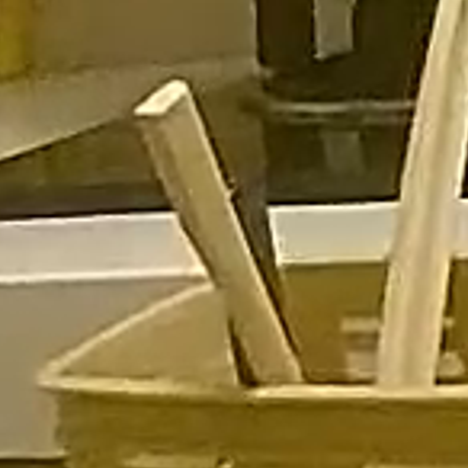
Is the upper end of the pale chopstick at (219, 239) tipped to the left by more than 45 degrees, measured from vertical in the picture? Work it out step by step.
Ends: upper (156, 87); lower (285, 389)
Result: No.

